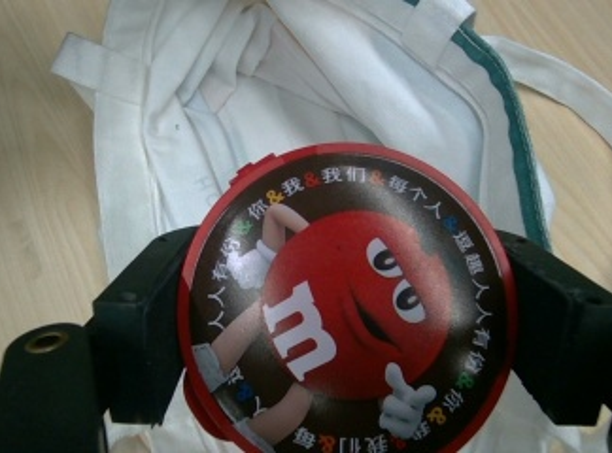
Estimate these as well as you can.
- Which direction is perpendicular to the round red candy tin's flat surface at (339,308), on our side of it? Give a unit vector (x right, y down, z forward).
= [0.02, -0.09, -1.00]
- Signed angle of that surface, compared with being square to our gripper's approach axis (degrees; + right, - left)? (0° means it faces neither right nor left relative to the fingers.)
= 0
